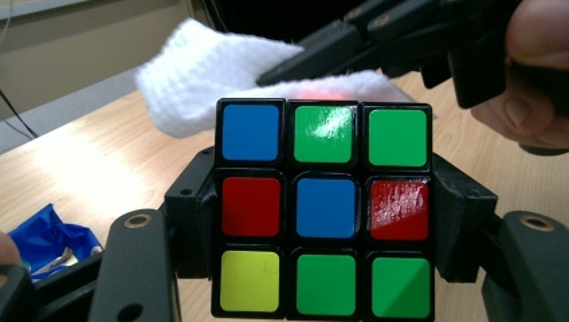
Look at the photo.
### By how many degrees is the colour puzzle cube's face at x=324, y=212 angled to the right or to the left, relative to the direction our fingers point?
4 degrees left.

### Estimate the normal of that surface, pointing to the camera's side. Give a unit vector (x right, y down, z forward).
(-0.06, -0.08, -1.00)

